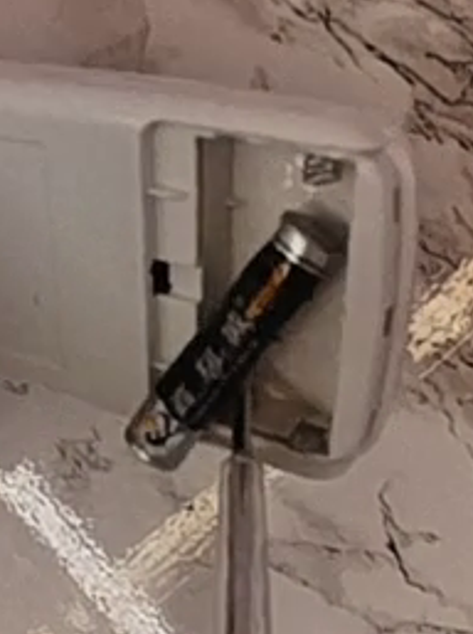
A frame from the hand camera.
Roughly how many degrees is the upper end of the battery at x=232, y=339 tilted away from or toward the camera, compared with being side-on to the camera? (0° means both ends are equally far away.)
toward by 29 degrees
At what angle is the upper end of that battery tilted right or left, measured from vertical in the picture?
right by 39 degrees
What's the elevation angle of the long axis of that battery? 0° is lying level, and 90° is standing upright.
23 degrees
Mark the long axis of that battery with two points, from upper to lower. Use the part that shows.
x=326, y=223 and x=138, y=455
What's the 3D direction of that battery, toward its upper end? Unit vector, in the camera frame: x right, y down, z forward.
[0.56, -0.70, -0.45]
